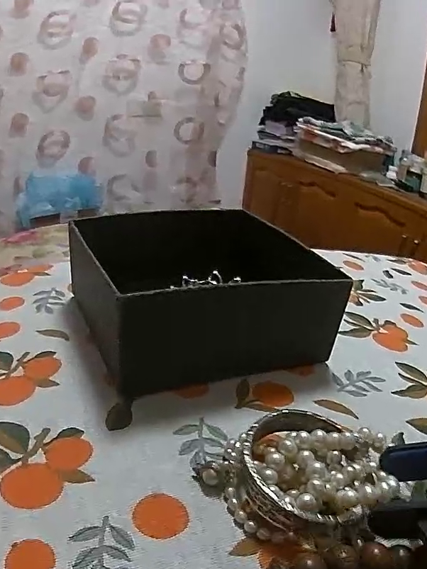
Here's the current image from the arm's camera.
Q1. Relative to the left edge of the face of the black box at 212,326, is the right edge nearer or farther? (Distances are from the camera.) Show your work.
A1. Normal (right, down, forward): [0.41, 0.44, -0.80]
Result: Farther

